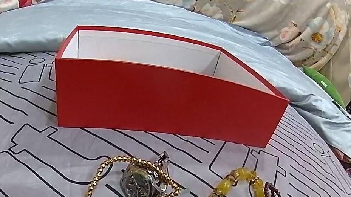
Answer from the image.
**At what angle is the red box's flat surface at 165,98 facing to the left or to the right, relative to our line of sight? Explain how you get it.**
Normal (right, down, forward): [0.23, 0.48, -0.84]
Result: 13 deg to the right

